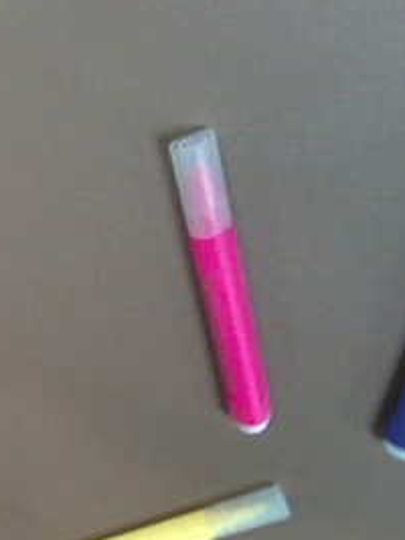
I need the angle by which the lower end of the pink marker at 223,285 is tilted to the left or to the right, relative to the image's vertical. 12 degrees right
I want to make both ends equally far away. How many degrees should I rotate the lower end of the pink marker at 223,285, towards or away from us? turn it 30 degrees towards us
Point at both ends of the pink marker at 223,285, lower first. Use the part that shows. 255,433 and 190,134
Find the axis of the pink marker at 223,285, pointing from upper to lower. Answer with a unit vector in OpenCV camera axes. [0.22, 0.86, 0.47]
